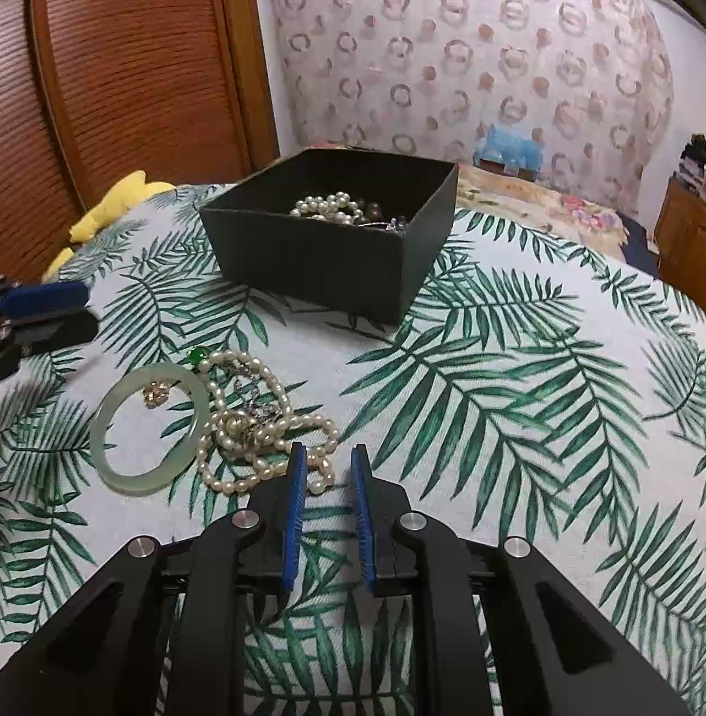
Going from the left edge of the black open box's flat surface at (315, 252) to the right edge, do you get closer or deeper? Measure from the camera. Closer
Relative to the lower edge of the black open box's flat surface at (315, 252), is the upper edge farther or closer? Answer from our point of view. Closer
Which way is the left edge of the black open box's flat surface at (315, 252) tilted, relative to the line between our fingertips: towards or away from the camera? Away from the camera
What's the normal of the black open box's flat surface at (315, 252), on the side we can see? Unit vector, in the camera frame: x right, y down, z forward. [-0.44, 0.71, -0.55]
